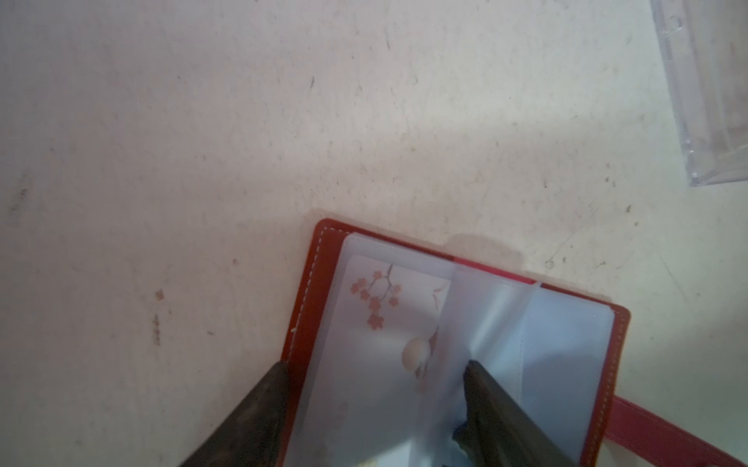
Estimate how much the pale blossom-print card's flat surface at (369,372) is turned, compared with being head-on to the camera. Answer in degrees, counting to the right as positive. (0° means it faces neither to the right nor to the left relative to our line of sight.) 15
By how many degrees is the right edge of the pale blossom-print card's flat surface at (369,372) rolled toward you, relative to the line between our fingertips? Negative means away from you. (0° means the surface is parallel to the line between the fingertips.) -13
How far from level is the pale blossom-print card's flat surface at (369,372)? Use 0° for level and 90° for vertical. 1°.
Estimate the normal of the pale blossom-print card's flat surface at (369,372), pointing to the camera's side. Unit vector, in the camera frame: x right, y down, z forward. (0.24, 0.06, -0.97)
